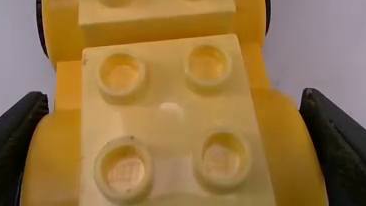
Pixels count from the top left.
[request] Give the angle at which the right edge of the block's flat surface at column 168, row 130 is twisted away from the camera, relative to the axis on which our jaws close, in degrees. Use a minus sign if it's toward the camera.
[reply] 0
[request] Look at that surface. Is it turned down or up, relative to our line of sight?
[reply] up
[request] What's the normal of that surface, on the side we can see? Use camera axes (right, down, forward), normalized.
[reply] [0.01, -0.26, -0.97]
